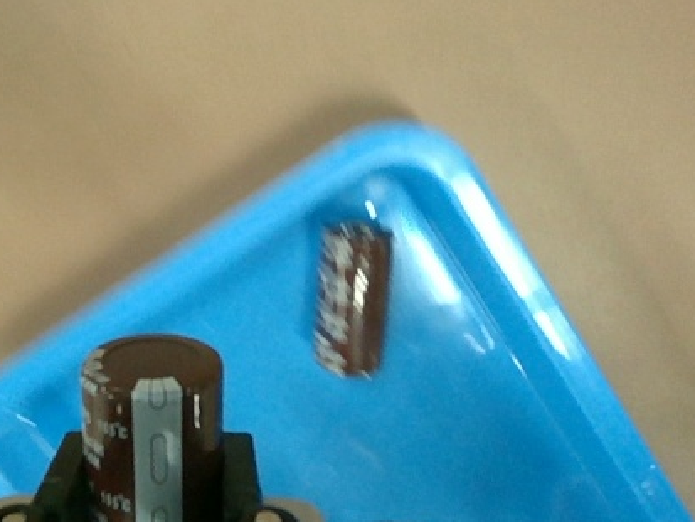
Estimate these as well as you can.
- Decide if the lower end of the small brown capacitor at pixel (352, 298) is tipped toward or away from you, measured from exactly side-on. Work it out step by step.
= Ends: lower (346, 375); upper (357, 222)
Axis, upper to lower (right, down, forward): (-0.07, 0.95, 0.29)
Result: Away from me
